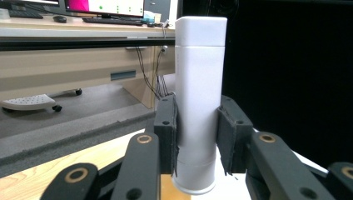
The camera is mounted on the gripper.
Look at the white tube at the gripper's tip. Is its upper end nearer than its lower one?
Yep

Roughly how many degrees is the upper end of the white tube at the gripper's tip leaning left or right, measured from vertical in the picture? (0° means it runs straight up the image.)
1° right

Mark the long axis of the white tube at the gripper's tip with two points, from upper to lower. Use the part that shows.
column 200, row 16 and column 196, row 194

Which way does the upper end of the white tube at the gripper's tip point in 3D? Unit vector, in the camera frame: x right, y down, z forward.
(-0.01, -0.97, -0.25)

